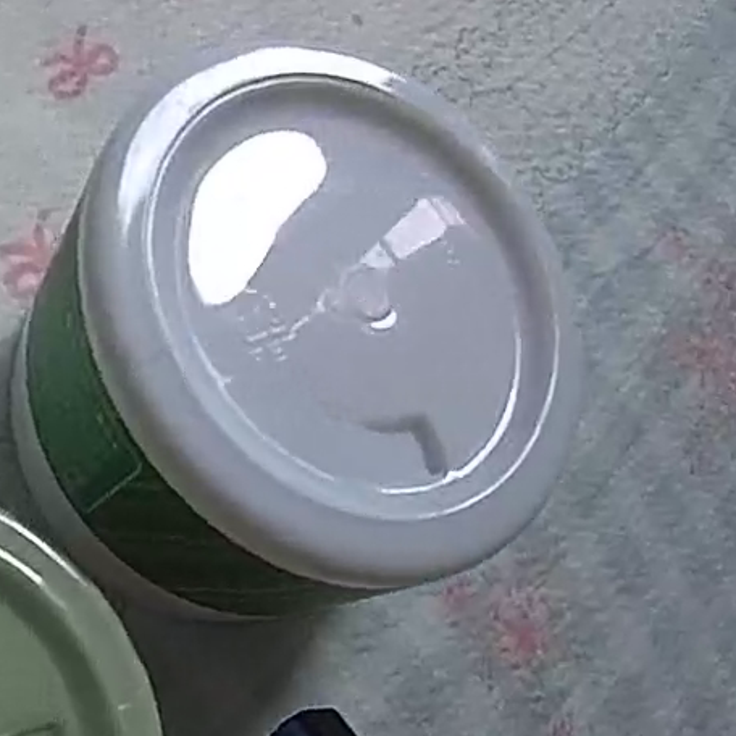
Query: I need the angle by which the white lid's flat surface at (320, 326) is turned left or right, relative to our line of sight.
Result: 28 degrees right
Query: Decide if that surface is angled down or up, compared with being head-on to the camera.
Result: Up
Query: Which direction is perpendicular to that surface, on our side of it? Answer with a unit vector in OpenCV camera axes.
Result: (0.47, -0.34, -0.81)
